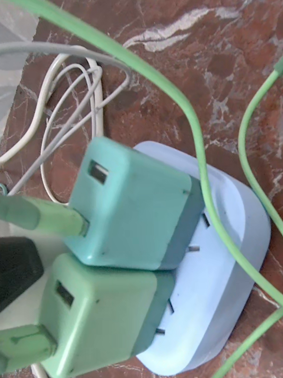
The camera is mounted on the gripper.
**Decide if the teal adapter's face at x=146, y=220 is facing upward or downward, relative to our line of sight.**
Down.

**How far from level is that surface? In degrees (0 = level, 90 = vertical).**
84°.

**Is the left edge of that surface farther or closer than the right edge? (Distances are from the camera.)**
Closer.

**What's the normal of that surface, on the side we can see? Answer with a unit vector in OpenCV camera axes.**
x=0.46, y=0.34, z=-0.82

